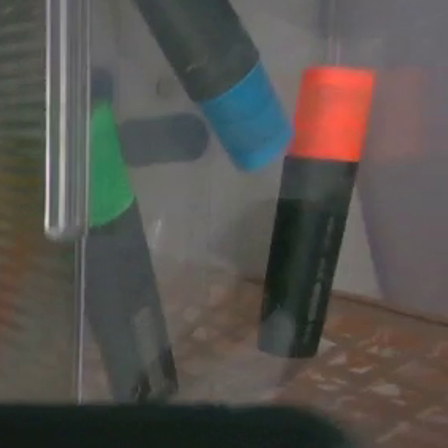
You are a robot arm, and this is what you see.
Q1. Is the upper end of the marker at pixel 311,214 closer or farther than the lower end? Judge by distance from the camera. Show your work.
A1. Ends: upper 338,67; lower 284,357
Axis, lower to upper (right, down, forward): x=0.14, y=-0.98, z=-0.16
Result: Closer

